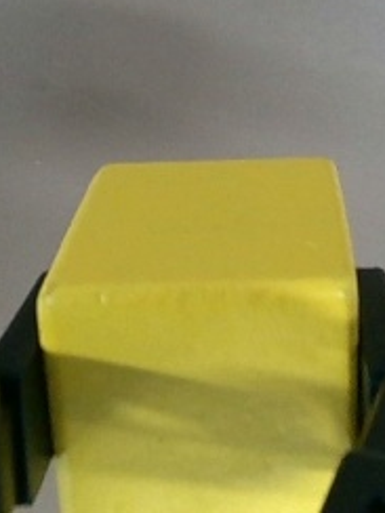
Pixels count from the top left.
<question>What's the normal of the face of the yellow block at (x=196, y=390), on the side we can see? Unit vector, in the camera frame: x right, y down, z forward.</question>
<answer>[-0.08, 0.42, -0.90]</answer>
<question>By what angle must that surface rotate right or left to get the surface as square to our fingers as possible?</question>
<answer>0 degrees</answer>
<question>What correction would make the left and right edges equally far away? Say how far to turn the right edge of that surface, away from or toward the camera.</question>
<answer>turn it away from the camera by 5 degrees</answer>
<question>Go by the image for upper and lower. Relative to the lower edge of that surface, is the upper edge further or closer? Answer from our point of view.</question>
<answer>closer</answer>
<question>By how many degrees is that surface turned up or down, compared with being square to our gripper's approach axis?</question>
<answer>down by 2 degrees</answer>
